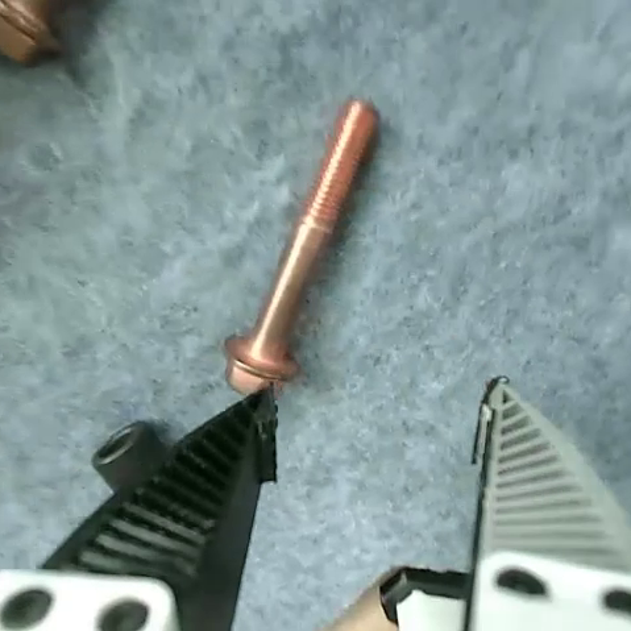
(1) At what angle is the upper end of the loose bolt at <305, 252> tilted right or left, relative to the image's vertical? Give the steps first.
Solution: Ends: upper <368, 102>; lower <247, 394>
Result: 22 degrees right.
